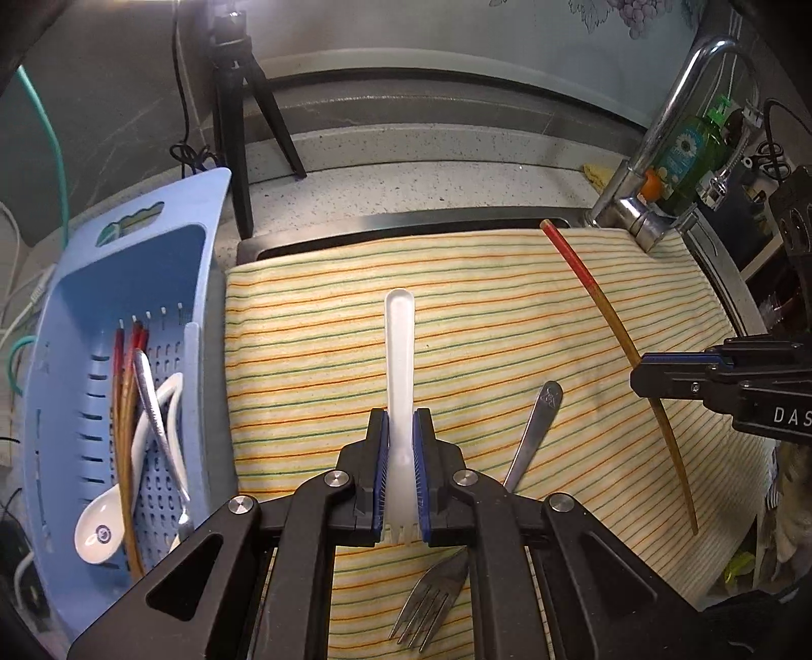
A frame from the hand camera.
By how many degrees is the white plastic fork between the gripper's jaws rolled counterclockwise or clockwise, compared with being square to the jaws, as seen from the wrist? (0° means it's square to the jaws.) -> 1 degree CCW
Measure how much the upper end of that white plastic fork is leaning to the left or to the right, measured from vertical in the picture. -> 1 degree left
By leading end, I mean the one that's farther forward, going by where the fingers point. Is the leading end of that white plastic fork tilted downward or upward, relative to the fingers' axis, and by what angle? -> 55 degrees up
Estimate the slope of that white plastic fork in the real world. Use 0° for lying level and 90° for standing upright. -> 6 degrees
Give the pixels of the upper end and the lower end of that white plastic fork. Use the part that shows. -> (399, 288) and (402, 544)
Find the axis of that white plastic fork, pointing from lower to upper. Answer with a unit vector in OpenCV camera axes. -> (-0.02, -0.93, 0.37)
